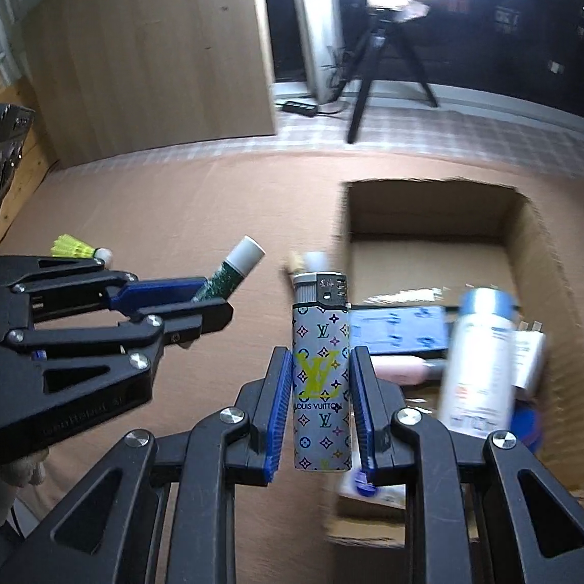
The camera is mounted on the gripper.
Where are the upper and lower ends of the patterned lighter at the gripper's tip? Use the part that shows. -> (319,271) and (321,472)
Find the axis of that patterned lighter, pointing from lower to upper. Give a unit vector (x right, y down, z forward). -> [0.02, -0.95, 0.31]
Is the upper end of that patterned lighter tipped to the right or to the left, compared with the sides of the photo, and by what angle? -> 0 deg
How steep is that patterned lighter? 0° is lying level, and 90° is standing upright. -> 13 deg
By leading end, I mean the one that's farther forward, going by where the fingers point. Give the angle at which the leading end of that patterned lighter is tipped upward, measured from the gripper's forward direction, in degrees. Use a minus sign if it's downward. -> 54
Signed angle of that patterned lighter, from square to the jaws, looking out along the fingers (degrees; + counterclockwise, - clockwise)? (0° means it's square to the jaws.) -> 1
